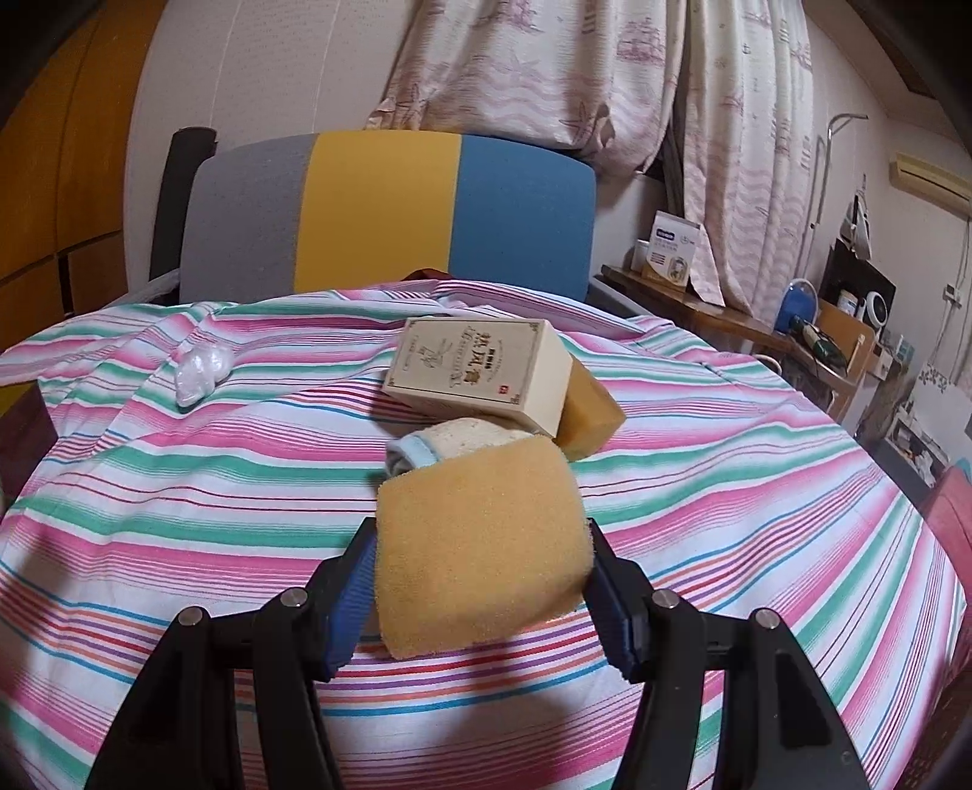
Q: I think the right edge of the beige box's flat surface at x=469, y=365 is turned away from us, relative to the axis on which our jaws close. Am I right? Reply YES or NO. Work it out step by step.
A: Normal (right, down, forward): x=-0.43, y=-0.38, z=-0.82
Line between the fingertips: x=1.00, y=0.00, z=0.03
Result: NO
